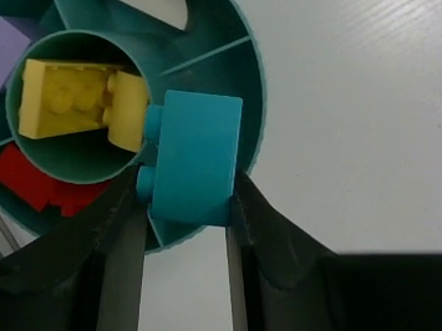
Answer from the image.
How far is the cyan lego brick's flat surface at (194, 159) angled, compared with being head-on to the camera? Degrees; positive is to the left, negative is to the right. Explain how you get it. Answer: Normal (right, down, forward): [-0.01, 0.01, -1.00]
Result: 3
